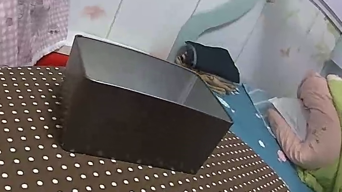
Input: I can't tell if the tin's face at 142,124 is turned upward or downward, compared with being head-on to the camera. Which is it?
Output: down
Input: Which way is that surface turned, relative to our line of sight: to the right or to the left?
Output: right
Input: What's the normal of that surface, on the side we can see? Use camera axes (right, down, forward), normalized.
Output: (0.31, 0.54, -0.78)
